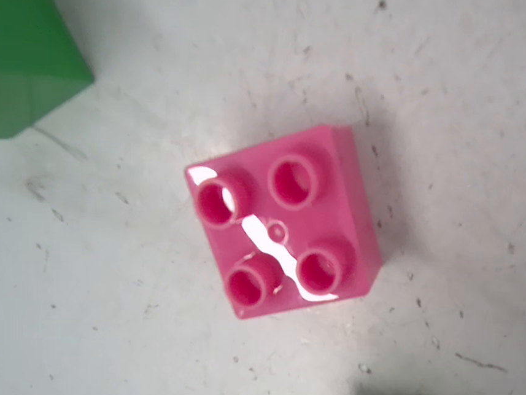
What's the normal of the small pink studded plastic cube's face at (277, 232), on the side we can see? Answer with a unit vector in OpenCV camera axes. x=-0.42, y=0.15, z=-0.90
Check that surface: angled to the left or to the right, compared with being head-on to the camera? to the left
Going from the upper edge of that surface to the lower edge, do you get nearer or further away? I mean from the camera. further away
